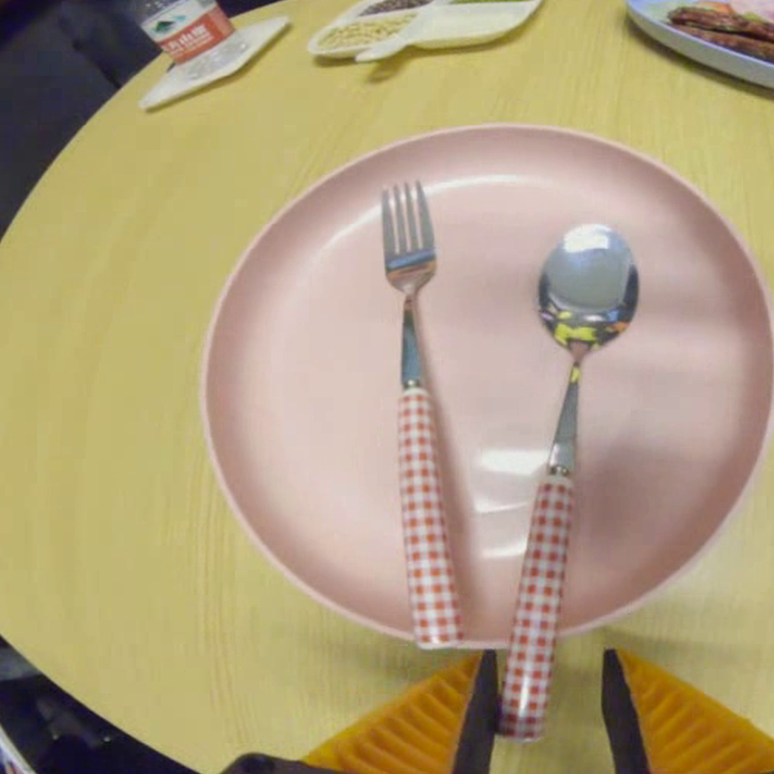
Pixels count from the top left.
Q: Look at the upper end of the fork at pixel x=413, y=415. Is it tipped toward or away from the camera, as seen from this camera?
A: Away.
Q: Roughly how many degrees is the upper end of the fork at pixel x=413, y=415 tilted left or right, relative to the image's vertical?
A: Left by 4°.
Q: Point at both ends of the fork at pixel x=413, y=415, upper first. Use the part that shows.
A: x=412, y=183 and x=446, y=646
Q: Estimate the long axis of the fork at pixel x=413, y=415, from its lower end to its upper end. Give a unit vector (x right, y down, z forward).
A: [-0.03, -0.87, 0.49]
